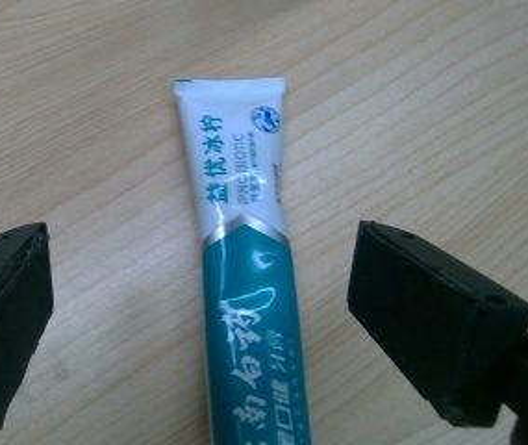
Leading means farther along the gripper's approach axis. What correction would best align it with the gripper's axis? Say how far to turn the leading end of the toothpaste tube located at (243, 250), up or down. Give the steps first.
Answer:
Ends: upper (228, 71); lower (258, 444)
Axis, lower to upper (right, down, forward): [-0.09, -0.94, 0.32]
Fingers: [-0.24, -0.32, 0.92]
Result: Turn it 52° down.
